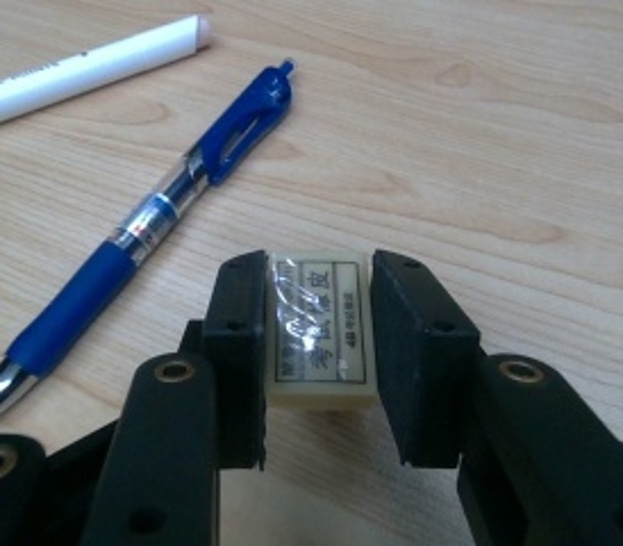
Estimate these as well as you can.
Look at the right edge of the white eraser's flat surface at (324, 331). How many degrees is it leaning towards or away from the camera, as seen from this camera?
6 degrees away

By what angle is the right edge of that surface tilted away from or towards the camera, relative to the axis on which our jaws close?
0 degrees

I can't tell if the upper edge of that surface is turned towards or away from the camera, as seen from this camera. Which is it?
away

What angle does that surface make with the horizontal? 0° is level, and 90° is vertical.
3 degrees

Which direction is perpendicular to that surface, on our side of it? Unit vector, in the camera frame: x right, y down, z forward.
x=0.07, y=-0.53, z=-0.84

